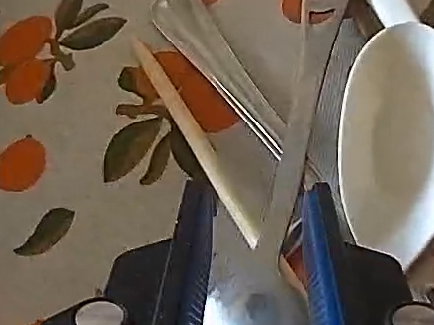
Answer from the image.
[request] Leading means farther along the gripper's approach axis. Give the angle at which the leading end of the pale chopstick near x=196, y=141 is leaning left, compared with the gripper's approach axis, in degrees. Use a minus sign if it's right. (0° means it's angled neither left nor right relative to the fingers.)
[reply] 32
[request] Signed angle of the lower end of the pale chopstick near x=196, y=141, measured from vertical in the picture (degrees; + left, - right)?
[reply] -31
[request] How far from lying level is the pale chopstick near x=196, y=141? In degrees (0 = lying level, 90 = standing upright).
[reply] 1 deg.
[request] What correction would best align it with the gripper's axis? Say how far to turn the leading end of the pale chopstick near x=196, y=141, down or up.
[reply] Turn it down by 29 deg.
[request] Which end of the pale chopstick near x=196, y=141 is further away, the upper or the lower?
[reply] The upper end.
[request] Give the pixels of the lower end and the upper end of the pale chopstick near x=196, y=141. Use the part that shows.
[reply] x=259, y=243 and x=135, y=37
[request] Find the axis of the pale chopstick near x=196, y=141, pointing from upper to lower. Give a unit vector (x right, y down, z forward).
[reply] (0.44, 0.72, -0.54)
